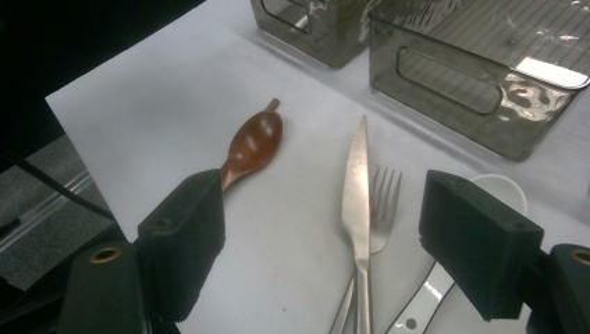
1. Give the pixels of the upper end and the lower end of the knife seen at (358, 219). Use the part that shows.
(353, 116) and (364, 333)
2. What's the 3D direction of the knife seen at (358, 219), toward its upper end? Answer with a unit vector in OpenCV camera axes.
[0.05, -0.89, 0.45]
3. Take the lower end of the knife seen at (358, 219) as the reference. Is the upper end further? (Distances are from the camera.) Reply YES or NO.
YES
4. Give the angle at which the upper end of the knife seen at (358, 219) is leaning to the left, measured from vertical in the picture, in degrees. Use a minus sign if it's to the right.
3
